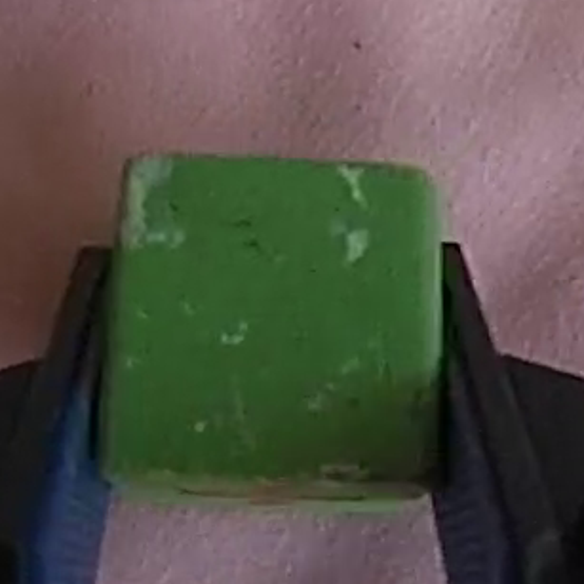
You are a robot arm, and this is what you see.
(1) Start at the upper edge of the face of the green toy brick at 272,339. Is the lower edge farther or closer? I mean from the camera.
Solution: Closer
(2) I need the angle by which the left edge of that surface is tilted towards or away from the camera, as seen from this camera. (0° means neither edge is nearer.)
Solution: 1° away
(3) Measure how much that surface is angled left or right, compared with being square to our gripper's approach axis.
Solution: 1° left
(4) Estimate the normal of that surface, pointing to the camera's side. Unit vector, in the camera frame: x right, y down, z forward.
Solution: (0.01, -0.20, -0.98)
